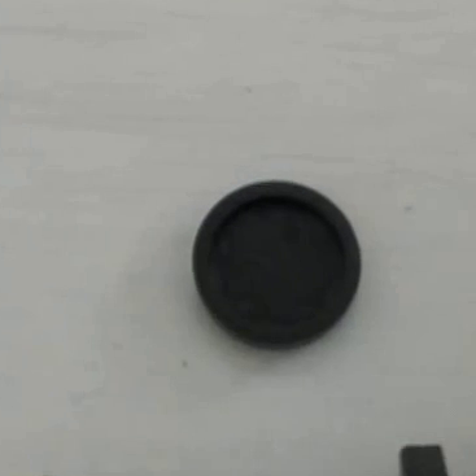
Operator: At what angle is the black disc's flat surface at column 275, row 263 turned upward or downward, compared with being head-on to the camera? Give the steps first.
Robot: Normal (right, down, forward): x=-0.01, y=-0.30, z=-0.95
Result: Up by 16°
